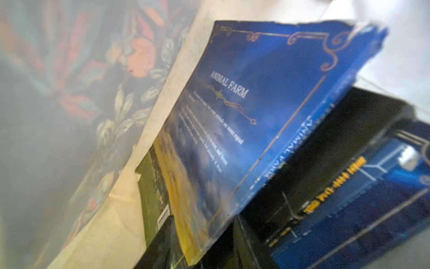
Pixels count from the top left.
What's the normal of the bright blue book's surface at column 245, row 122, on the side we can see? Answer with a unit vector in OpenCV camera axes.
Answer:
(-0.70, -0.26, -0.67)
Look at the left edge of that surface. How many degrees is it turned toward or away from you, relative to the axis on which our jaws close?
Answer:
away from me by 47°
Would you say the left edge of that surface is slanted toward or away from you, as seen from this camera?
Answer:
away from me
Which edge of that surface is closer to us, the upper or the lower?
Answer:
the lower edge
